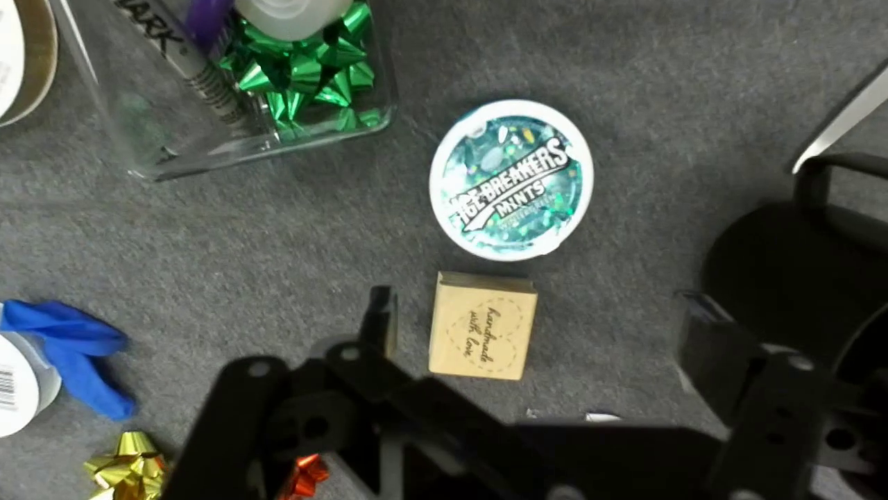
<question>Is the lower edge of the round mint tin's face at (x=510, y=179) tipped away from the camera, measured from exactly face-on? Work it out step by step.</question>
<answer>Normal (right, down, forward): [-0.01, 0.35, -0.94]
Result: Yes</answer>
